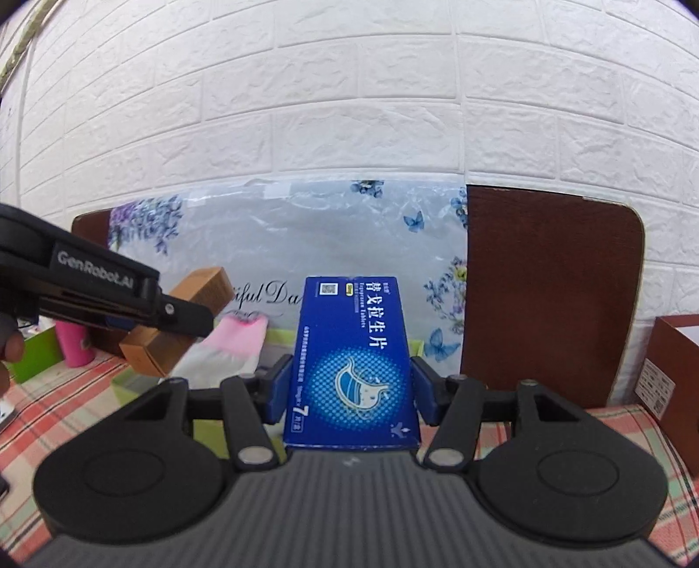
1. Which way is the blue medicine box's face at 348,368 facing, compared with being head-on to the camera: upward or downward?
up
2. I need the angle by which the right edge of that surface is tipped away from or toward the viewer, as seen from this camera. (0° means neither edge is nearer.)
toward by 3°
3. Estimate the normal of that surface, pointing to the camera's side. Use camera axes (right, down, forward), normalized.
x=-0.04, y=-0.78, z=-0.63
